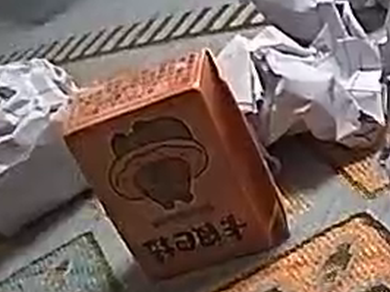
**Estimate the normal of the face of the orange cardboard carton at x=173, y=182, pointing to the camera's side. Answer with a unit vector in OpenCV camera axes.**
[-0.10, 0.58, -0.81]

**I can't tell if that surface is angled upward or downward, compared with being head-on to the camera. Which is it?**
down

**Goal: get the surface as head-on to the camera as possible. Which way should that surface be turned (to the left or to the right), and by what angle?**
turn it 8° right

